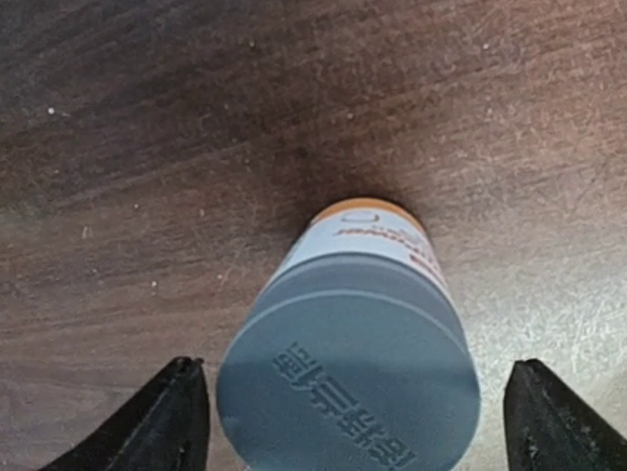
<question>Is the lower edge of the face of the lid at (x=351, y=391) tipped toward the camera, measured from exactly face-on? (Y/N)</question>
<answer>N</answer>
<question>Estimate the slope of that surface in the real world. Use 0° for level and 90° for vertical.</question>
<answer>1°</answer>
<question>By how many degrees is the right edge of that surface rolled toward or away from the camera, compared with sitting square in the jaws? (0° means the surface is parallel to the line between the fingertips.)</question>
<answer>3° toward the camera</answer>
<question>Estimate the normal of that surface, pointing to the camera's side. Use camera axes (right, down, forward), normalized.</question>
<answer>[-0.14, 0.20, -0.97]</answer>
